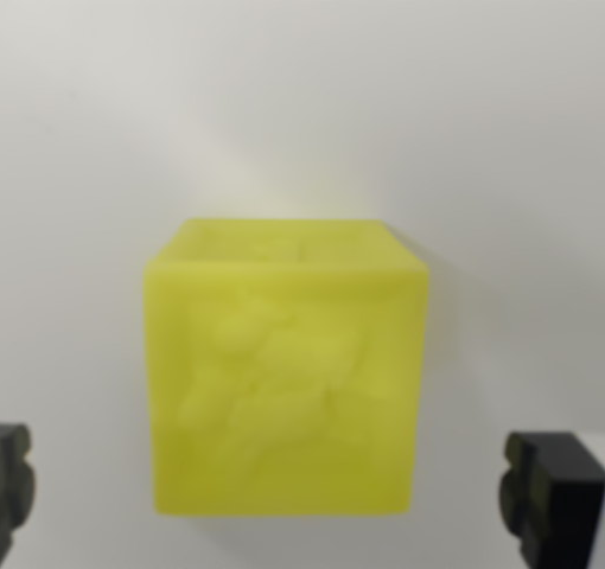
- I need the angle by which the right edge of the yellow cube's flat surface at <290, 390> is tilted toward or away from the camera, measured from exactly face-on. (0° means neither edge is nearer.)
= 0 deg.
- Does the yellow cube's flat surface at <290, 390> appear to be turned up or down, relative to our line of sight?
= Down.
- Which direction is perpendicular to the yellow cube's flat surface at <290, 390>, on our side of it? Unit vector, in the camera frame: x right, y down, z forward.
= x=0.02, y=0.22, z=-0.98
